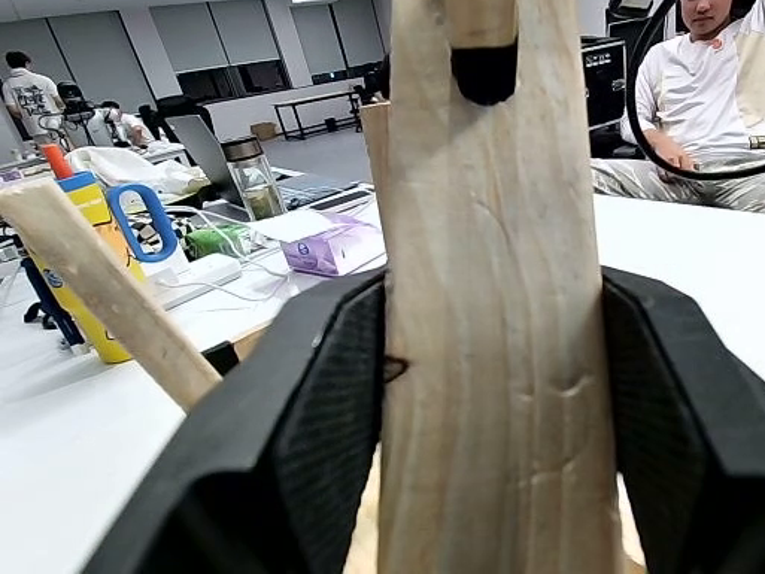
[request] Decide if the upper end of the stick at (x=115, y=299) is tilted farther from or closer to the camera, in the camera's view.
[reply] closer to the camera
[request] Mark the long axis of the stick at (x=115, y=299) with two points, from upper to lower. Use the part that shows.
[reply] (x=16, y=183) and (x=203, y=398)
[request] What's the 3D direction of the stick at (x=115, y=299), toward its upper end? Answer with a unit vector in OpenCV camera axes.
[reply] (-0.47, -0.80, -0.37)
